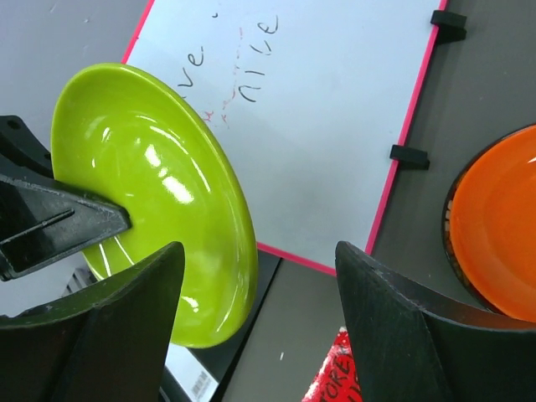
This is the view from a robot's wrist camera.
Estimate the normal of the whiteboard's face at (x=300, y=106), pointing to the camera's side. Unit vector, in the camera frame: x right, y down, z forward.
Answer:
[-0.08, -0.18, -0.98]
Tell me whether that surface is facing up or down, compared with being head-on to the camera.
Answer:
Up.
